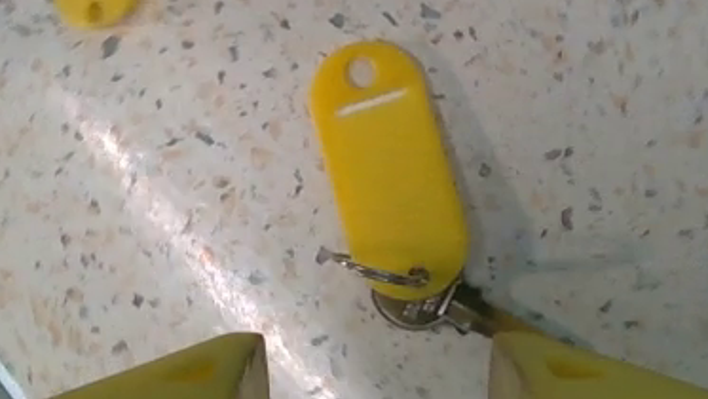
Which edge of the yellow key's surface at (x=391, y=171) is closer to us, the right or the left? Right
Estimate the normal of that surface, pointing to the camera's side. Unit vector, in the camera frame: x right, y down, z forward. [-0.22, 0.03, -0.98]
